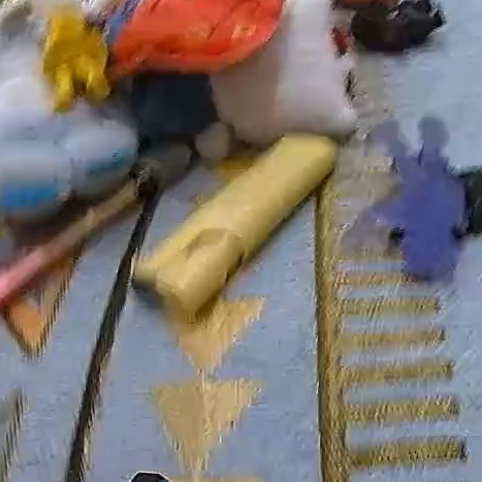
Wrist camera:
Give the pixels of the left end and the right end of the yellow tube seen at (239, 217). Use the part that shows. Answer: (153, 302) and (328, 136)
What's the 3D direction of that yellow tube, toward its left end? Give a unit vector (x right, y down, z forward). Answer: [-0.59, 0.58, -0.57]
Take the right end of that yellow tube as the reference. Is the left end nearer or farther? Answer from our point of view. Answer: Nearer
